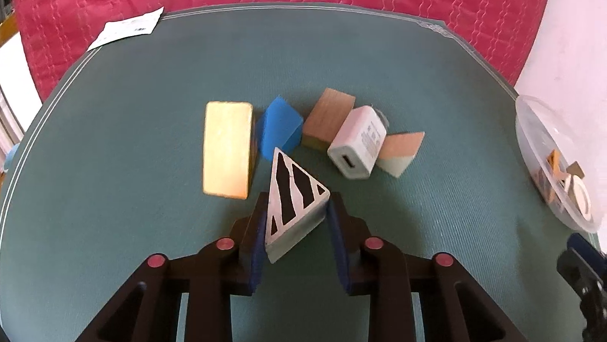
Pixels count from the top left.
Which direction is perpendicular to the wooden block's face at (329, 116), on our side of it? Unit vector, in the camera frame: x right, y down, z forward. [0.09, -0.54, -0.84]
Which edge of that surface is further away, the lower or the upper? the upper edge
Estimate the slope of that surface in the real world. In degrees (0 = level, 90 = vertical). 1°
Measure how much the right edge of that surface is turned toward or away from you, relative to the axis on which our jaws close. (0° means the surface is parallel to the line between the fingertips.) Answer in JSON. {"direction": "away", "degrees": 4}
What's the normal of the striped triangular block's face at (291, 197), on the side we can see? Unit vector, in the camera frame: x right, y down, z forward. [-0.02, -0.54, -0.84]
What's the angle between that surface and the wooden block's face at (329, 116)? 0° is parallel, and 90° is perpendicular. 6°
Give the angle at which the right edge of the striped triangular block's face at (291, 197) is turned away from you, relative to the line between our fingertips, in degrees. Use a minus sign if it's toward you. -2
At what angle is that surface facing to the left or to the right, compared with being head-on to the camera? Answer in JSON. {"direction": "left", "degrees": 4}
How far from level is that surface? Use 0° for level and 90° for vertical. 6°
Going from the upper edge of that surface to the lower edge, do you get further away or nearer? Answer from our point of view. nearer
